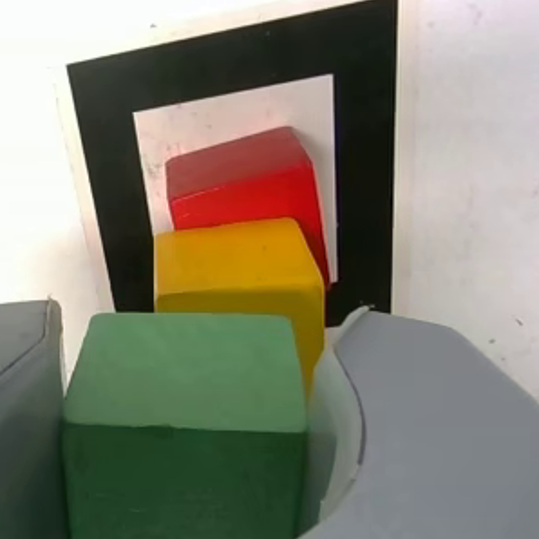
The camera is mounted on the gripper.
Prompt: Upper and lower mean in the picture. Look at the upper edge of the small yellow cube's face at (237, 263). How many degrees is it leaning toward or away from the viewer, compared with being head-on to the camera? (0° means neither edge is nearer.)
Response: away by 63°

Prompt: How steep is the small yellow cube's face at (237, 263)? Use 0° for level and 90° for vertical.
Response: 87°

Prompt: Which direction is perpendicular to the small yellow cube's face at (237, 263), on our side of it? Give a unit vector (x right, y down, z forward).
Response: [-0.05, -0.89, -0.46]

